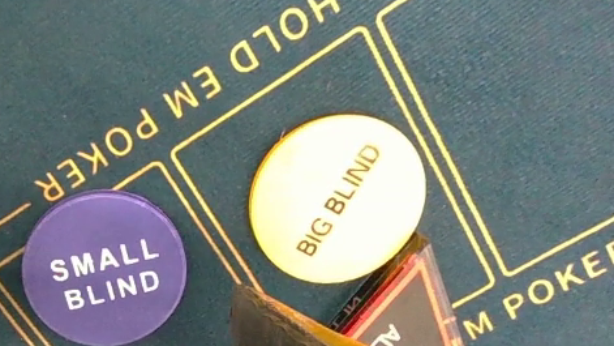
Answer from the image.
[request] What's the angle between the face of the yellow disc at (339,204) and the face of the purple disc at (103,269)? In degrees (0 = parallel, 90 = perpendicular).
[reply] 1°
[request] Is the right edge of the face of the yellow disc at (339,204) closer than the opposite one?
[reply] No
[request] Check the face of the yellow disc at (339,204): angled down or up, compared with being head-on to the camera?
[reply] Down
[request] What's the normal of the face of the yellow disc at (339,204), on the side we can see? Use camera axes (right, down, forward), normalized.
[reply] [0.33, 0.20, -0.92]
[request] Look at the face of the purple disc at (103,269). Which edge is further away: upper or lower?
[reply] Lower
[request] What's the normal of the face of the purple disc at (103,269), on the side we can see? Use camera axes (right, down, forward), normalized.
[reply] [0.35, 0.21, -0.91]
